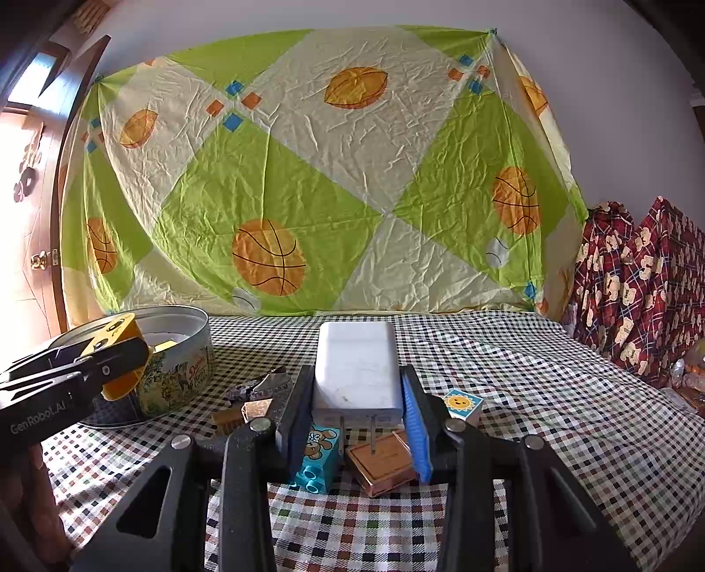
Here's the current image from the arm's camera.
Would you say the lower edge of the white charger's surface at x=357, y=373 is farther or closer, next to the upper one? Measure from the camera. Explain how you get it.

Normal (right, down, forward): [-0.02, -0.75, -0.66]
Result: Closer

